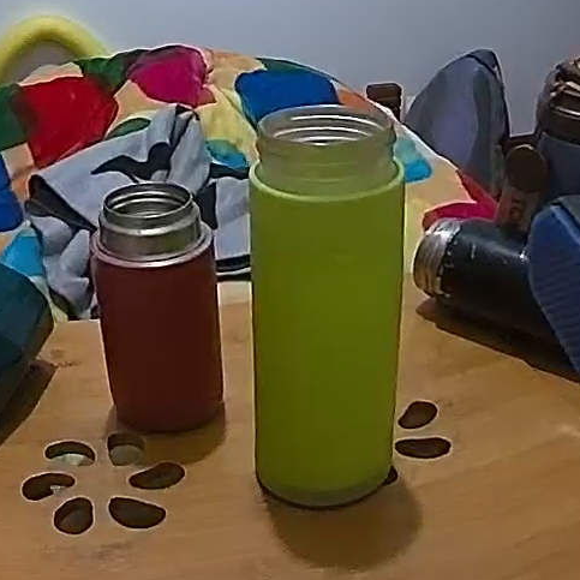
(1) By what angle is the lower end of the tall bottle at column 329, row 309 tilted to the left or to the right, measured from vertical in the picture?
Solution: 1 degree to the left
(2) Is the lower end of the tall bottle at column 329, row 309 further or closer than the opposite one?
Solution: further
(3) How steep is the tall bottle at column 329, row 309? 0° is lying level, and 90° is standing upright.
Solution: 88 degrees
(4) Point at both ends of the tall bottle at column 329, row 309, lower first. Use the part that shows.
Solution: column 323, row 508 and column 328, row 106
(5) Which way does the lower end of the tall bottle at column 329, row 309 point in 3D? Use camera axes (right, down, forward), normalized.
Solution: [0.02, 0.88, 0.47]
